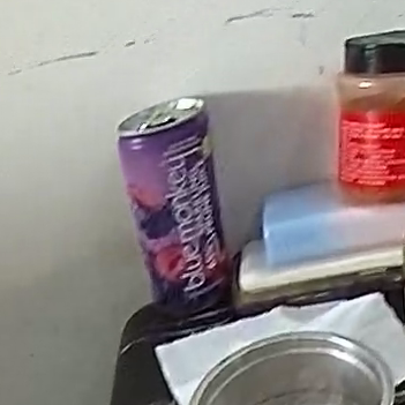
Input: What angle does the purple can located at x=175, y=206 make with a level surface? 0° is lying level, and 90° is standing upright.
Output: 89°
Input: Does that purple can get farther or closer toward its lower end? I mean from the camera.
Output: farther
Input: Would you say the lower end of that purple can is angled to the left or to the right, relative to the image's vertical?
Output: right
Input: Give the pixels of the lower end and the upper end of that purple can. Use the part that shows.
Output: x=200, y=309 and x=156, y=104
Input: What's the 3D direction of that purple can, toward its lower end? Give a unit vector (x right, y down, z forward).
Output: x=0.22, y=0.89, z=0.41
